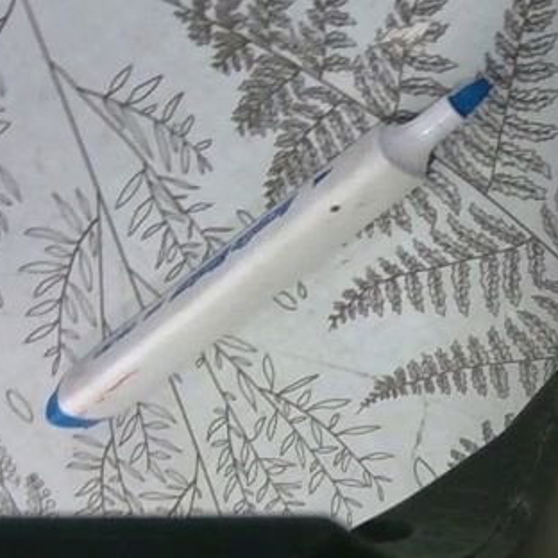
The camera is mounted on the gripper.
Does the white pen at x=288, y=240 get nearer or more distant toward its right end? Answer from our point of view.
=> Nearer
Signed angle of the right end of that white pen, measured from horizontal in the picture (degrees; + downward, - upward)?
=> -38
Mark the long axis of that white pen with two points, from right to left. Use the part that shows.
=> x=489, y=85 and x=52, y=424
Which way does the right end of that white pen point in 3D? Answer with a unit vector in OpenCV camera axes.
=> x=0.66, y=-0.55, z=-0.52
